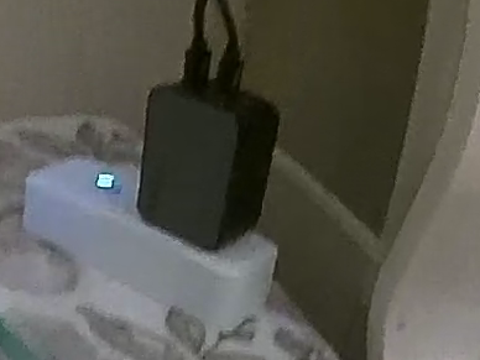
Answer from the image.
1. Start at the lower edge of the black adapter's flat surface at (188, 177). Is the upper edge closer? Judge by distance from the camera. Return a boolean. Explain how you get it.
Normal (right, down, forward): x=-0.44, y=0.26, z=-0.86
Result: True
